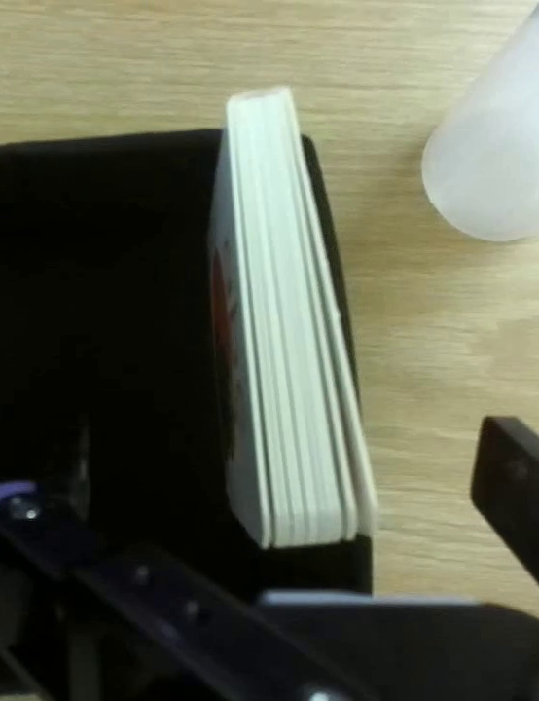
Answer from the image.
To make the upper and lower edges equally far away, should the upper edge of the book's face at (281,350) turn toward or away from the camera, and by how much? turn it 6° toward the camera
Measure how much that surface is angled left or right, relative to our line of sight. 7° right
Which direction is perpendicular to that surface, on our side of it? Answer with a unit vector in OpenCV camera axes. (0.10, -0.10, -0.99)
